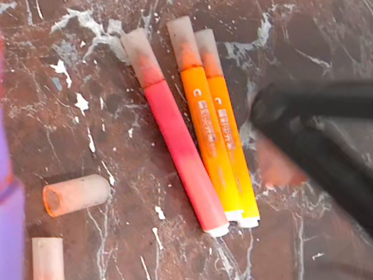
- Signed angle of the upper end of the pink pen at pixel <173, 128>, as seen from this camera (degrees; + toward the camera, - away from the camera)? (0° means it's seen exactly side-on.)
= 8
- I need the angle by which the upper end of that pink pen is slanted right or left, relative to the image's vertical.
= 24° left
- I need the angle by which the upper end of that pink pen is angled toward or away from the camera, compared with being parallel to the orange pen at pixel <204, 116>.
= 13° toward the camera
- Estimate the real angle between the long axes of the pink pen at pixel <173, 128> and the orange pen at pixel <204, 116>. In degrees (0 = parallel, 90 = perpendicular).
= 16°
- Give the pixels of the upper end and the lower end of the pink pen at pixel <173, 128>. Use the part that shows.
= <130, 31> and <220, 236>
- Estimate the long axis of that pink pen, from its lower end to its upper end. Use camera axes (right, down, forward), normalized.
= [-0.37, -0.92, -0.15]
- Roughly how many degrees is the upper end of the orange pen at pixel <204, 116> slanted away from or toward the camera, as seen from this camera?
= 7° away from the camera
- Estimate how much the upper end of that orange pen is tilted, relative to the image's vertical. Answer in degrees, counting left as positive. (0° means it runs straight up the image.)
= 16
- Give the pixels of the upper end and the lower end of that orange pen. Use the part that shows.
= <176, 18> and <233, 221>
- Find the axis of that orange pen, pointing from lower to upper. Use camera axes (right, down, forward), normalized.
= [-0.23, -0.97, 0.08]
